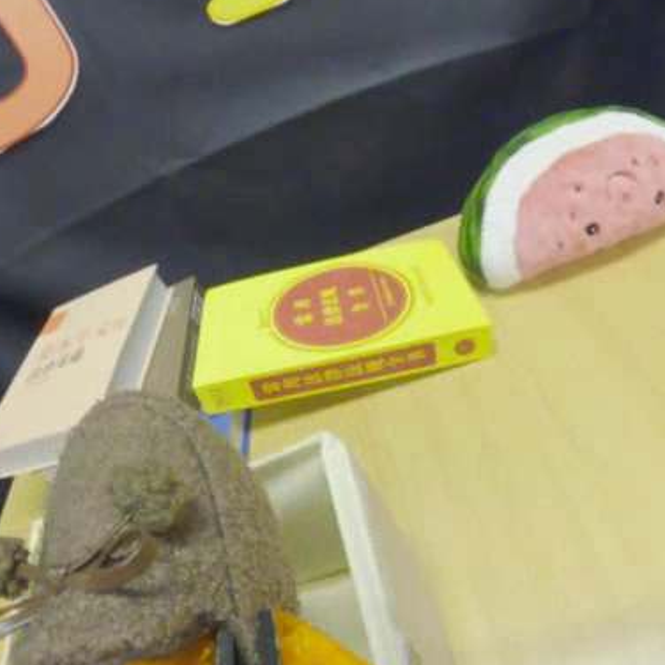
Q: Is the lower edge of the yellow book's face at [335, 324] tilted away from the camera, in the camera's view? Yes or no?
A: no
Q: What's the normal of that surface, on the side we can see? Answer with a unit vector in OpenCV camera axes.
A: x=-0.18, y=-0.74, z=-0.65
